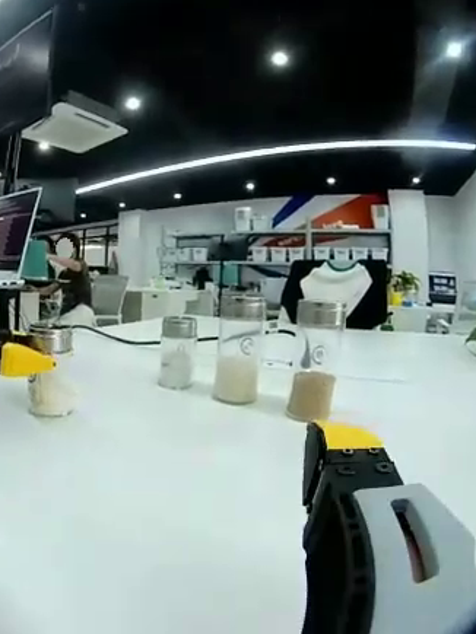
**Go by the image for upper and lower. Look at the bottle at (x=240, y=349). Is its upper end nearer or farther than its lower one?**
Nearer

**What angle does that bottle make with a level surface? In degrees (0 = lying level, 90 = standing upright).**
90 degrees

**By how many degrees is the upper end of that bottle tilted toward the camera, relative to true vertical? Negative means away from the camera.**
0

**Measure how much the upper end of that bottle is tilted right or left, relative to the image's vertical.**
Right by 5 degrees

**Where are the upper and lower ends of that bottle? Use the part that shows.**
(x=243, y=294) and (x=233, y=403)

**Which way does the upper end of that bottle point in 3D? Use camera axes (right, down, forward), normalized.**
[0.06, -0.99, -0.11]

